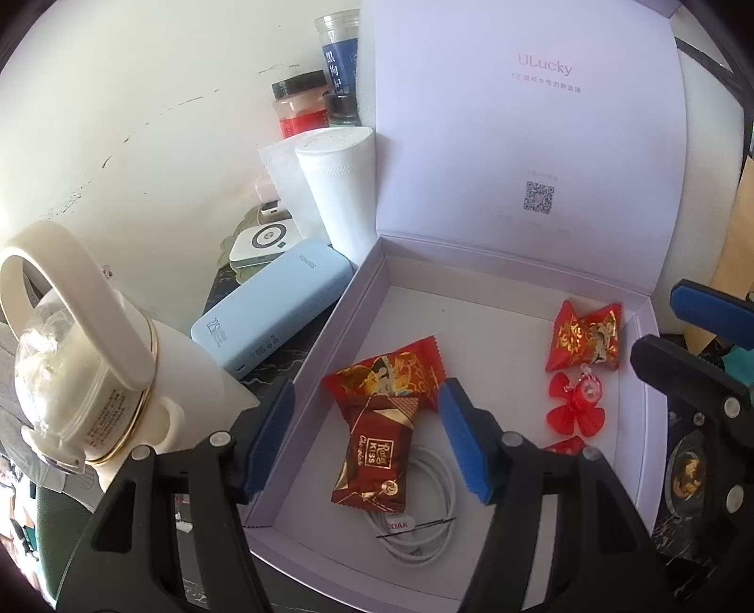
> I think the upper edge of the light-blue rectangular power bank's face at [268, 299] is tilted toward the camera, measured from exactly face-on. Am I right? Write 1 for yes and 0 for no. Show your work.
Normal (right, down, forward): (-0.11, -0.59, -0.80)
Result: 0
